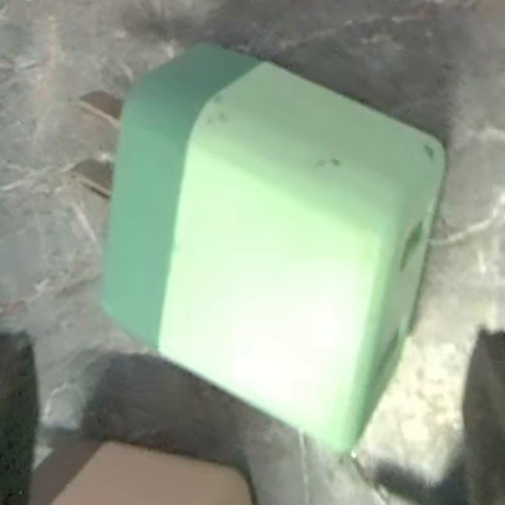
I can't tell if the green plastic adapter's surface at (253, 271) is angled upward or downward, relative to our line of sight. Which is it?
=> down
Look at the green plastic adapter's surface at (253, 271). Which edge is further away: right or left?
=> left
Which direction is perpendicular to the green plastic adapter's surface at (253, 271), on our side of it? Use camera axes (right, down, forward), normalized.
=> [-0.45, 0.46, -0.77]
